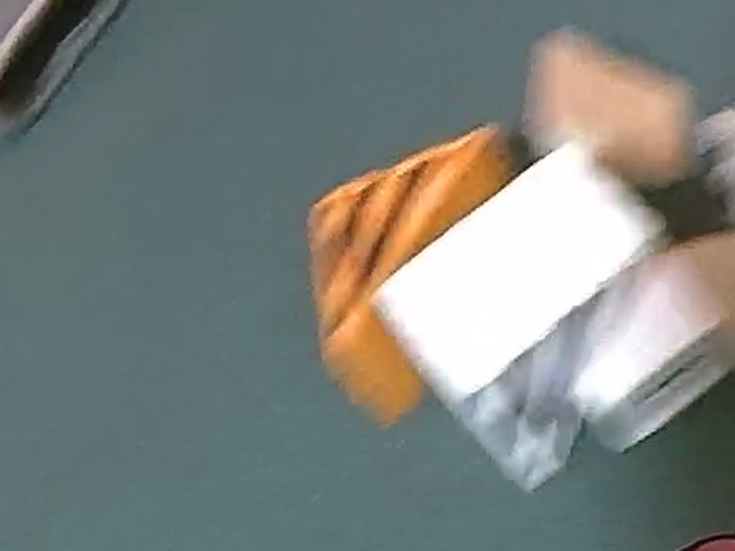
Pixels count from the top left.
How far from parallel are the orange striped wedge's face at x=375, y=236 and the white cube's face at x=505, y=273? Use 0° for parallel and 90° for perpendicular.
5°.

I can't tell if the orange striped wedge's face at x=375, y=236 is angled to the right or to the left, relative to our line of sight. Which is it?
To the left.

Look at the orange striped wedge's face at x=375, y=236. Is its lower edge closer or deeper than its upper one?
Closer.

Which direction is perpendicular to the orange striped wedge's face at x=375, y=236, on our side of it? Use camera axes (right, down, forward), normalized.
x=-0.43, y=-0.55, z=-0.72

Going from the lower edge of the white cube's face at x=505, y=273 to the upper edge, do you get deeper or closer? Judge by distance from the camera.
Deeper.

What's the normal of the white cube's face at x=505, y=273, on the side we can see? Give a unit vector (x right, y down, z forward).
x=-0.44, y=-0.48, z=-0.76

